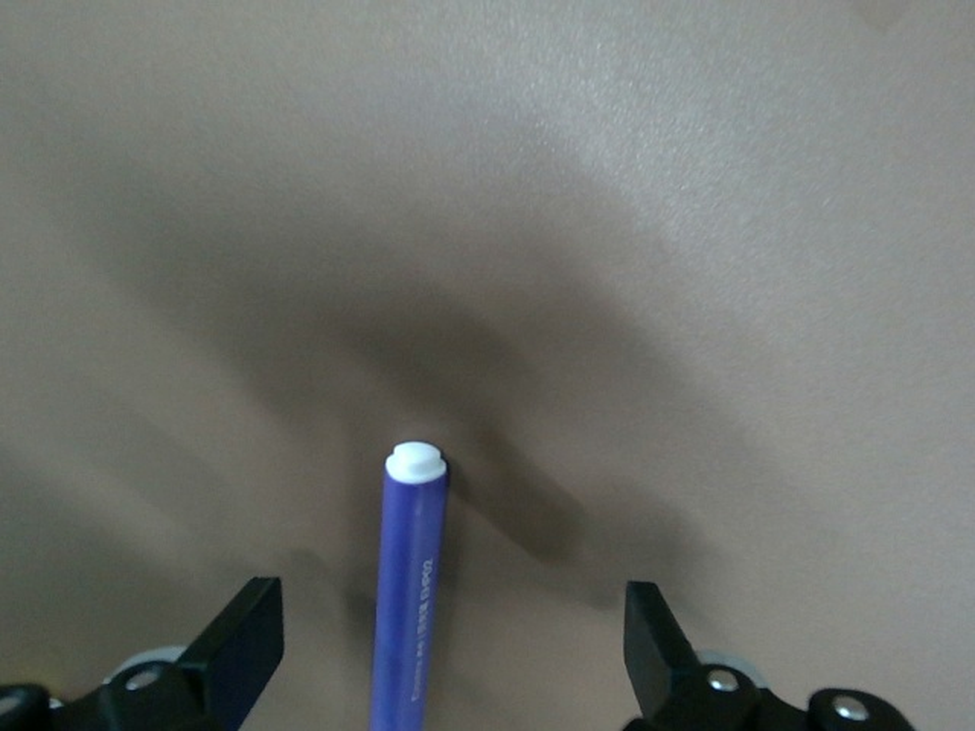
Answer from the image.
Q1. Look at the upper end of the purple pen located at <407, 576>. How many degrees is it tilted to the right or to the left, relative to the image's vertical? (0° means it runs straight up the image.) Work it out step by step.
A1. Ends: upper <419, 442>; lower <393, 730>
Result: right by 5°

